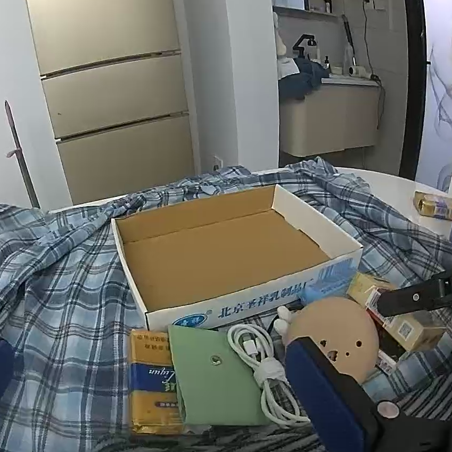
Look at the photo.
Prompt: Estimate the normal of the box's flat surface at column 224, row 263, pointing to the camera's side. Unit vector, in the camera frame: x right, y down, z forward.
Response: x=0.00, y=-0.86, z=-0.51

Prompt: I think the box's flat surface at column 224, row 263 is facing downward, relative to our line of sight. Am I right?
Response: No.

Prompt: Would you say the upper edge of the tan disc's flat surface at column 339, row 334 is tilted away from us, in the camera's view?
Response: Yes.

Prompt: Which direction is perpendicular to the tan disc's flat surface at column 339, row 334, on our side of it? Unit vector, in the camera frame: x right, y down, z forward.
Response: x=-0.09, y=-0.57, z=-0.82

